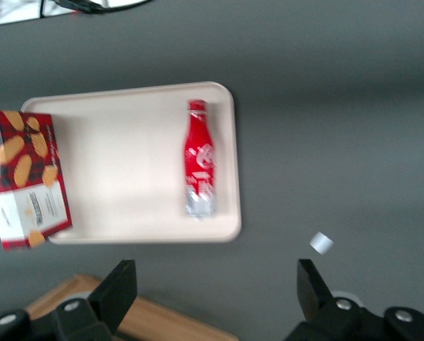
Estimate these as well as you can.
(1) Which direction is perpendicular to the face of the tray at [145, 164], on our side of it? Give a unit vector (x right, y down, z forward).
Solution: (-0.16, 0.10, -0.98)
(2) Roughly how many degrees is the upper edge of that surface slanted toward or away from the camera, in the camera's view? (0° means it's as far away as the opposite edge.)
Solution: 5 degrees toward
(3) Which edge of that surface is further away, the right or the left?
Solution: left
